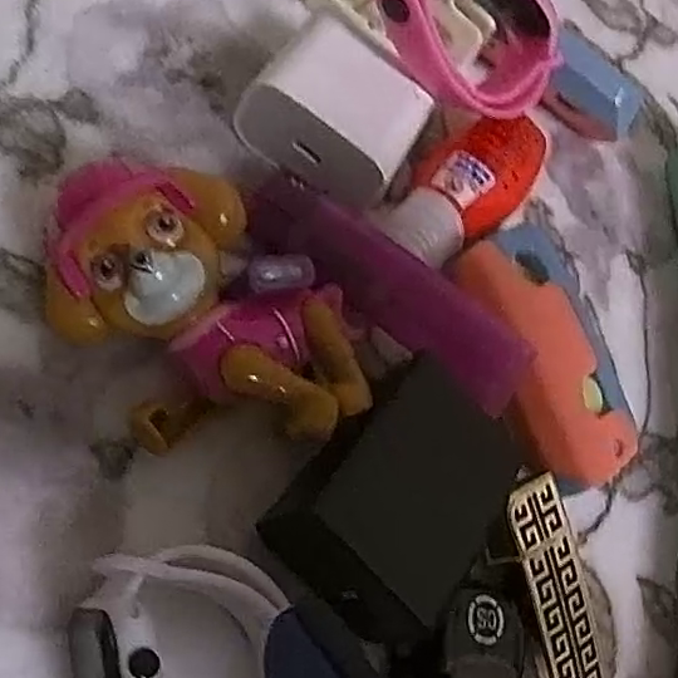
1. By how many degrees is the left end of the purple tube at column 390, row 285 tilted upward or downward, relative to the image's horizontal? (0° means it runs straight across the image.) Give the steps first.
Ends: left column 255, row 188; right column 517, row 390
Result: 38 deg upward
